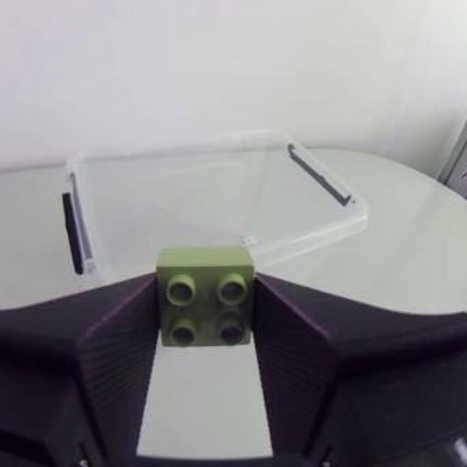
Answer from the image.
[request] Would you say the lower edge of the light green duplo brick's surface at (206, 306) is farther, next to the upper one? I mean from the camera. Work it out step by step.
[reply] Normal (right, down, forward): x=0.09, y=0.26, z=-0.96
Result: yes
